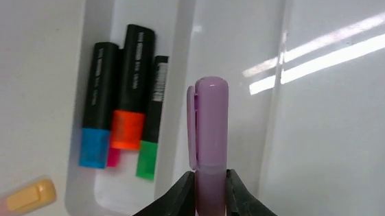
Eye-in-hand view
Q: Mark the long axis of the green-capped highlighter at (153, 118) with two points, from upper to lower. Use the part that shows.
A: (163, 56) and (143, 179)
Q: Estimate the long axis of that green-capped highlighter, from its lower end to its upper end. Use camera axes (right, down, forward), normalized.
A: (0.17, -0.98, 0.04)
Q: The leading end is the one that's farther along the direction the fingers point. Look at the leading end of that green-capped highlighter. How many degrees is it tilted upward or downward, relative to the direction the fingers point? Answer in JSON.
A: {"direction": "up", "degrees": 44}
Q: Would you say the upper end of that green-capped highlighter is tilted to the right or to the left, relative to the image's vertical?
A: right
